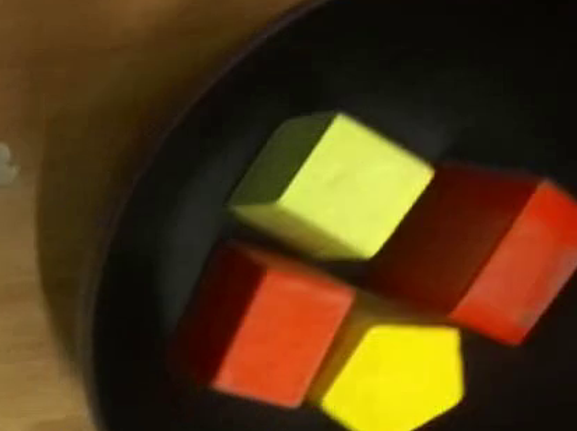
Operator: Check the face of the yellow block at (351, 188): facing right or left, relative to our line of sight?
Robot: Right.
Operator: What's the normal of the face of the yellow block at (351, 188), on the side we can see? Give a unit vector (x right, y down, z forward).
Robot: x=0.35, y=0.14, z=-0.93
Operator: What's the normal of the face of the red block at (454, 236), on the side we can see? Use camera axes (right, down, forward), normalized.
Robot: x=-0.74, y=-0.37, z=-0.56
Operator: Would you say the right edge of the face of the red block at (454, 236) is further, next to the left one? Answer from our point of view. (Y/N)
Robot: N
